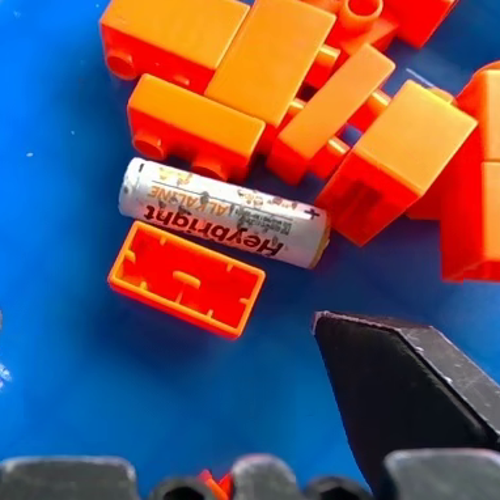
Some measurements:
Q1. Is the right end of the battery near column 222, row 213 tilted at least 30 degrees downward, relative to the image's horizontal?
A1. No

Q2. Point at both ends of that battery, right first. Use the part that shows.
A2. column 325, row 248 and column 123, row 179

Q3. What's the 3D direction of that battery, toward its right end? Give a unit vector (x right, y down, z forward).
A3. (0.93, 0.34, 0.10)

